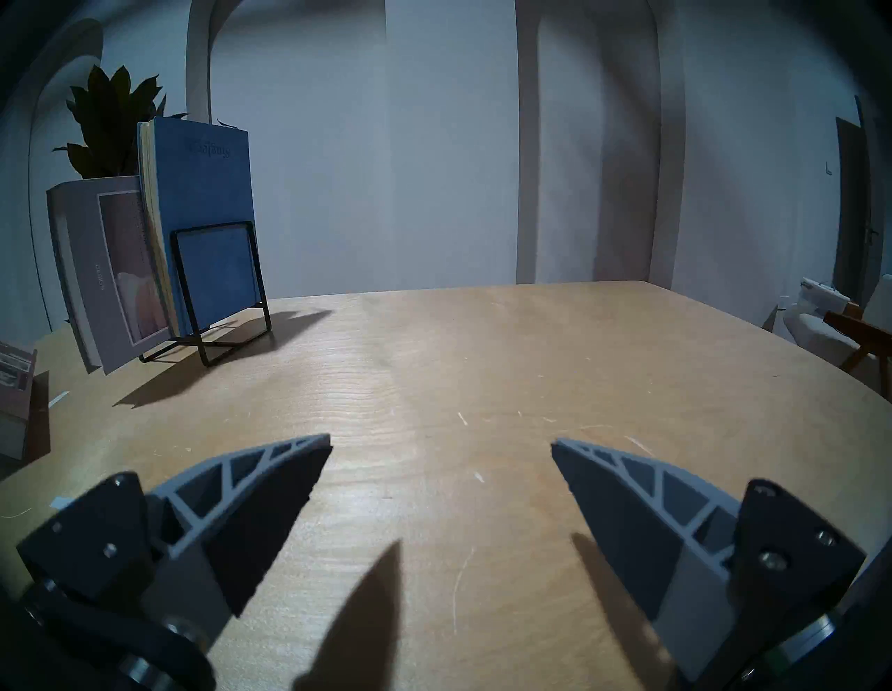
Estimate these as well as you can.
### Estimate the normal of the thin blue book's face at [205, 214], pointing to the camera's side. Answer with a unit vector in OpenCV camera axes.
x=0.99, y=0.08, z=-0.10

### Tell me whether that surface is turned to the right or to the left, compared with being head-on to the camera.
right

